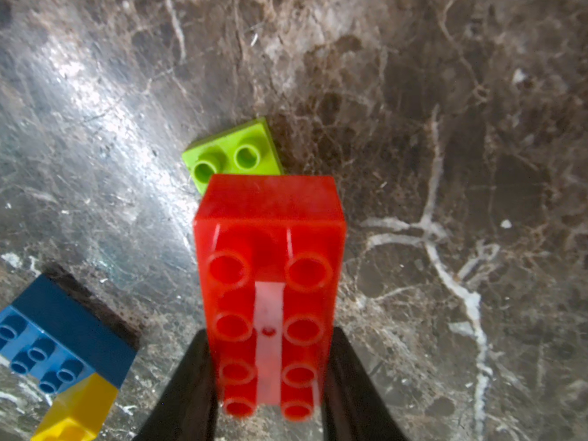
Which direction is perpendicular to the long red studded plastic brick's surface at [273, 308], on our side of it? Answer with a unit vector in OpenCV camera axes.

[0.04, 0.55, -0.83]

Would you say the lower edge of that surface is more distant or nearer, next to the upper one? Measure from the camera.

more distant

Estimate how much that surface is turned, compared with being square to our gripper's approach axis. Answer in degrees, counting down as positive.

-1

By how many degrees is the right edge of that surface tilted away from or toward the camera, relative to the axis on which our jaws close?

2° toward

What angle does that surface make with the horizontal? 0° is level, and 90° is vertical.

2°

